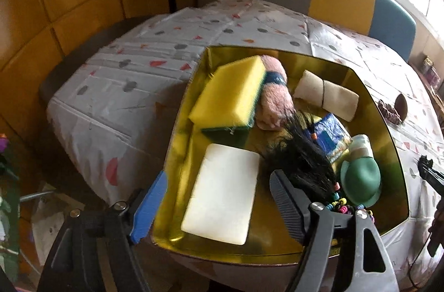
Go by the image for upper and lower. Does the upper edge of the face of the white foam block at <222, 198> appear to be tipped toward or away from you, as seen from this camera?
away from me

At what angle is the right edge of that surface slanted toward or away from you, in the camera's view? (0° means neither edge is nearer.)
4 degrees away from me

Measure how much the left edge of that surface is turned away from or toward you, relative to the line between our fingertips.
2 degrees toward me

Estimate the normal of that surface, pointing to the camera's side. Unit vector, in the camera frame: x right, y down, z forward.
[0.06, -0.51, -0.86]

